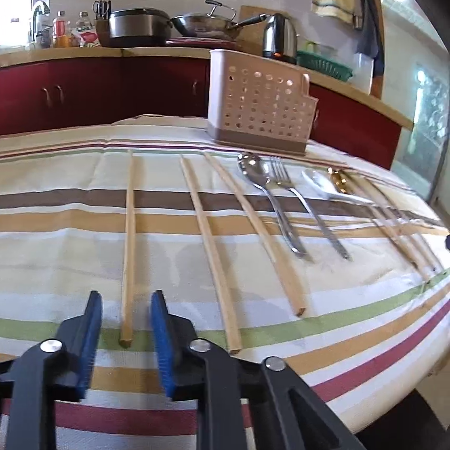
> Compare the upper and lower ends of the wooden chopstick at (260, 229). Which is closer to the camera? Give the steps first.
Ends: upper (206, 150); lower (304, 313)
Axis, lower to upper (right, down, forward): [-0.31, -0.62, 0.72]
Result: the lower end
